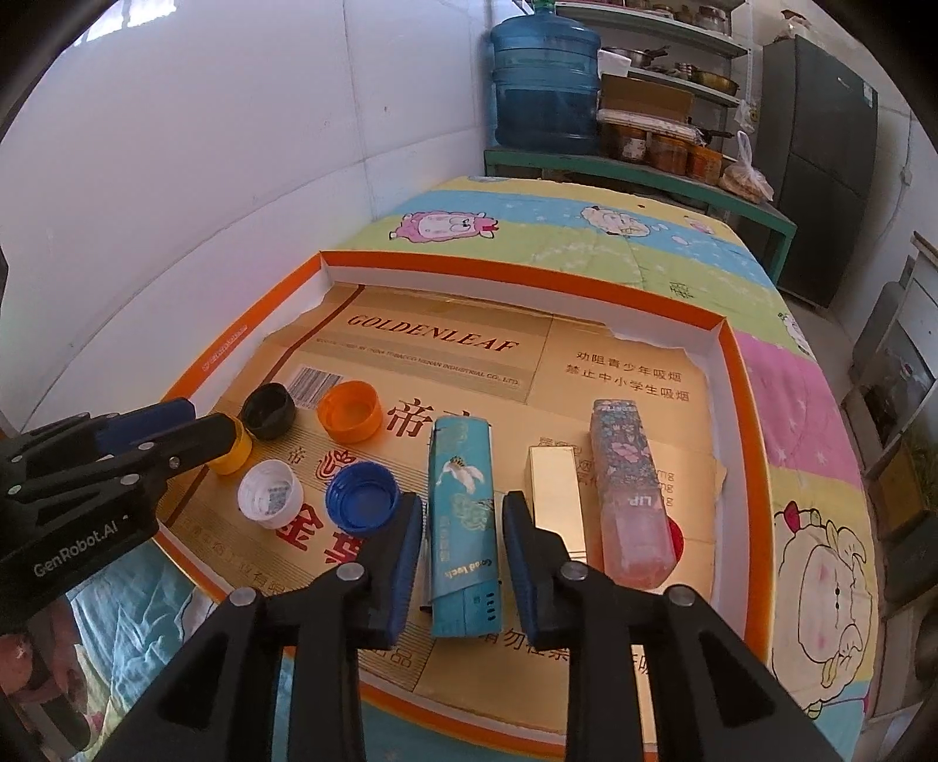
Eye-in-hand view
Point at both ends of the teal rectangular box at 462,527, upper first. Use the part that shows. 459,416 and 466,636
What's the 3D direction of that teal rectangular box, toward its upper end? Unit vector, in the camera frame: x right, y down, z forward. [-0.04, -0.74, 0.67]
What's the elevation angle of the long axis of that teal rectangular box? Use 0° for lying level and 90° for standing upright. 3 degrees
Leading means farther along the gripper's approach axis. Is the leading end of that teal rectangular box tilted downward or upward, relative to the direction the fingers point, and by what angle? upward by 37 degrees
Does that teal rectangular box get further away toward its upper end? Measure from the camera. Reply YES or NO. YES
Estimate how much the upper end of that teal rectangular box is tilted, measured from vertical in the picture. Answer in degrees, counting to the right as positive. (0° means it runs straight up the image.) -2
